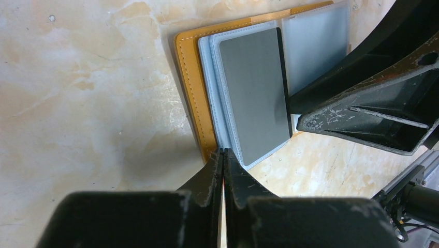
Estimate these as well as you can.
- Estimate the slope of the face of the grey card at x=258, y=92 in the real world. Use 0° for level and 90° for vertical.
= 0 degrees
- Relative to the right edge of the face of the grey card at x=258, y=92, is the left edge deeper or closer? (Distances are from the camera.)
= closer
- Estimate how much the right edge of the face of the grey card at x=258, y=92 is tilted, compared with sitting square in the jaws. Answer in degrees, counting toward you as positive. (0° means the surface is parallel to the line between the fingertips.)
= -35
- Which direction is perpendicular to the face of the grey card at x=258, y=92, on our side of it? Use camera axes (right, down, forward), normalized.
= x=0.57, y=0.17, z=-0.81
